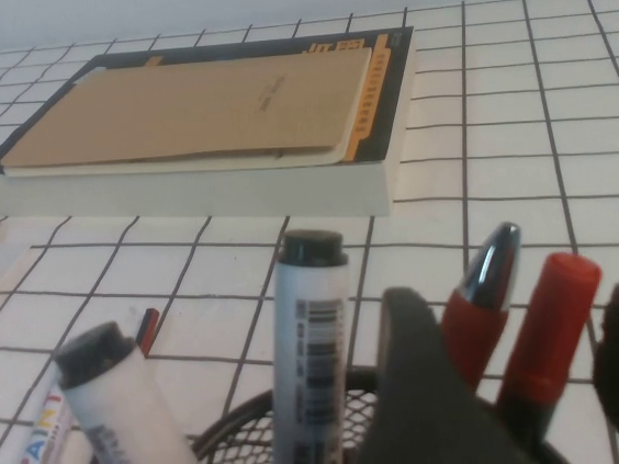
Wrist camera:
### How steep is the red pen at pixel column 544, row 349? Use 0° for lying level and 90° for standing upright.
66 degrees

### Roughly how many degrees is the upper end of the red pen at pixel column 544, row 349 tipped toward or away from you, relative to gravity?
20 degrees away from me

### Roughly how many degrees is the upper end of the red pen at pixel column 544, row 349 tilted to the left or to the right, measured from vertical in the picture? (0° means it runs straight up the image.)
20 degrees to the right

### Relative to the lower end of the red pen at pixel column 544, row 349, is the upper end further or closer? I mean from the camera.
closer

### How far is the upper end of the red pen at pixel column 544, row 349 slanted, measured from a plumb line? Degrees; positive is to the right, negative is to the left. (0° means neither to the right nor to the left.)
14

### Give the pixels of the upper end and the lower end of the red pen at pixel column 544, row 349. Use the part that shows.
column 578, row 255 and column 510, row 444

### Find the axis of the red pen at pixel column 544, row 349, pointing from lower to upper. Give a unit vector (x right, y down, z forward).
(0.17, -0.90, -0.39)

